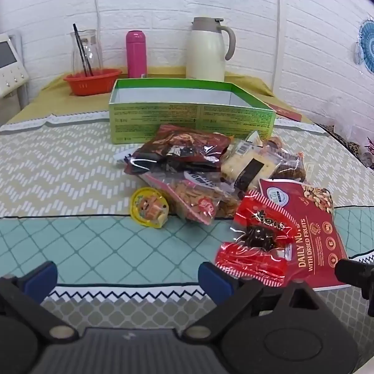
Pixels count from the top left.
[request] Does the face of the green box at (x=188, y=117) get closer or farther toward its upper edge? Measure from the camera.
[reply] closer
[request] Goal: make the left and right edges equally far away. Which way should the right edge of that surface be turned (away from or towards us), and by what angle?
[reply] turn it towards us by 12 deg
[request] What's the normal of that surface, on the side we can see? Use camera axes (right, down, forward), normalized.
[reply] [0.18, 0.61, -0.77]
